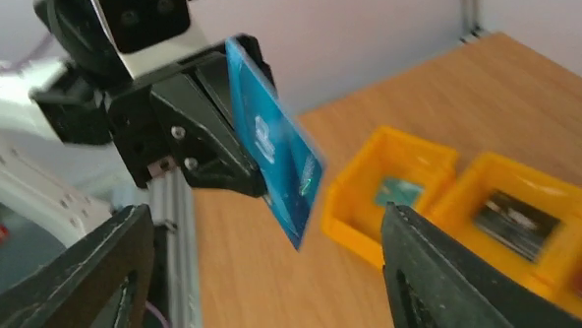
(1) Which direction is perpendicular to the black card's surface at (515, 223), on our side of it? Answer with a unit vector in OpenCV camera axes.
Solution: x=-0.34, y=-0.58, z=-0.74
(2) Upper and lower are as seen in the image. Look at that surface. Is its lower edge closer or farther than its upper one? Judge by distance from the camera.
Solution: Closer.
